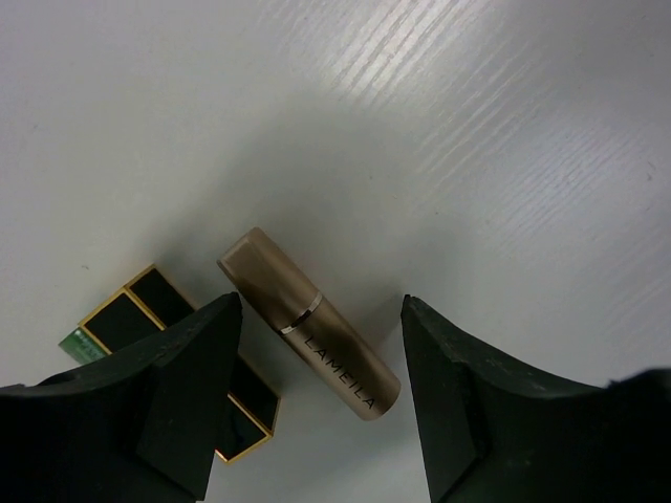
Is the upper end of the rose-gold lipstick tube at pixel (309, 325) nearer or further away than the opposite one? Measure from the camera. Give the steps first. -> Ends: upper (234, 243); lower (388, 410)
Axis, lower to upper (right, down, forward): x=-0.64, y=-0.75, z=-0.20
Result: nearer
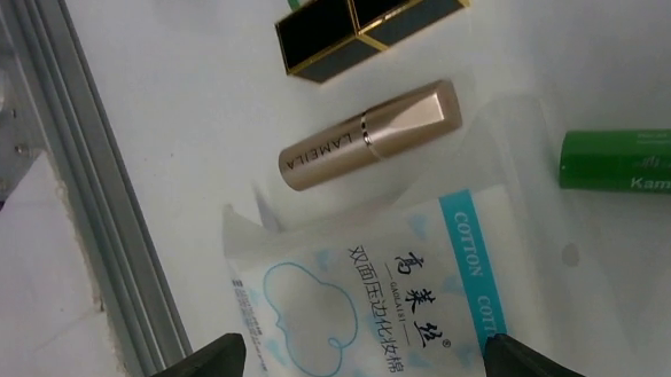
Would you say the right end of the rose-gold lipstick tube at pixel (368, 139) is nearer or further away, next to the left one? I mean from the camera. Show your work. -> Ends: right (458, 102); left (281, 175)
Axis, left to right (right, down, forward): x=0.78, y=-0.28, z=-0.56
Result: nearer
